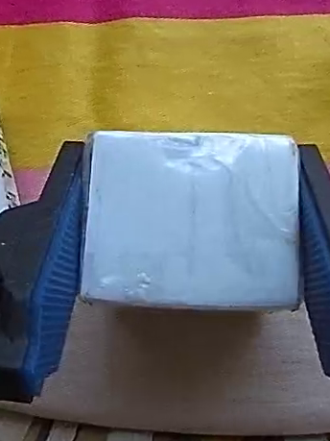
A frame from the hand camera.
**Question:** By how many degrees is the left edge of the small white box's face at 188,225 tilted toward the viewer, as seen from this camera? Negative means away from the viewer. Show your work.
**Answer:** Normal (right, down, forward): (-0.06, -0.14, -0.99)
Result: -1

